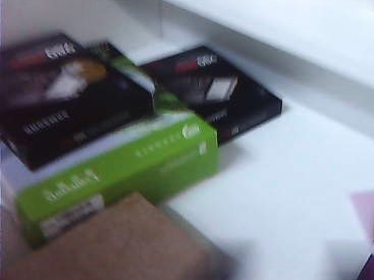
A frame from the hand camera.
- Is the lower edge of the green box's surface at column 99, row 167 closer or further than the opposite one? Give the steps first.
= Normal (right, down, forward): x=-0.04, y=-0.72, z=-0.69
Result: closer
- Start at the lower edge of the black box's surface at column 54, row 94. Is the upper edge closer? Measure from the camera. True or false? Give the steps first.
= Normal (right, down, forward): x=-0.06, y=-0.74, z=-0.67
Result: false
